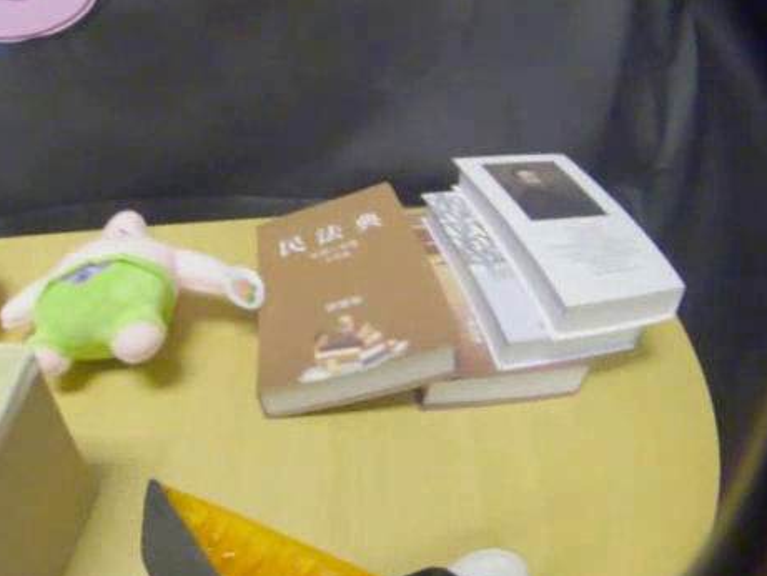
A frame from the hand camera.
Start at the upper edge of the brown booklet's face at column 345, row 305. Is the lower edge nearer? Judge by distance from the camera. Yes
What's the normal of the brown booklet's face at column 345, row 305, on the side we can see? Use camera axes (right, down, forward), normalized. x=-0.22, y=-0.74, z=-0.64
